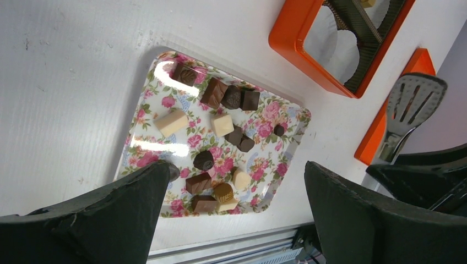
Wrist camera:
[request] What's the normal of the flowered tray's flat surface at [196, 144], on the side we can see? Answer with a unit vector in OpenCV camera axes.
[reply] [0.54, 0.38, -0.75]
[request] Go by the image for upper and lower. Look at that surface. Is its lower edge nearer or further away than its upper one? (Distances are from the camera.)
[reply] Further away.
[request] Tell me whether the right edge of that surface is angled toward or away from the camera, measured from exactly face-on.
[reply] Away.
